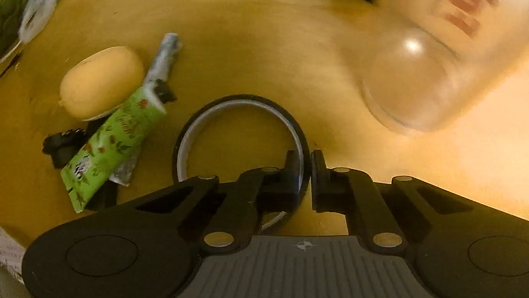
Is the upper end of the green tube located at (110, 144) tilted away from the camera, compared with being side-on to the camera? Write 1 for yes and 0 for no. 0
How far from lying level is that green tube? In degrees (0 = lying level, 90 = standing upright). 7 degrees
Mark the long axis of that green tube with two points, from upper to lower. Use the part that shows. (161, 91) and (63, 200)
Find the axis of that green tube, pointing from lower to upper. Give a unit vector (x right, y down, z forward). x=0.74, y=-0.67, z=-0.08
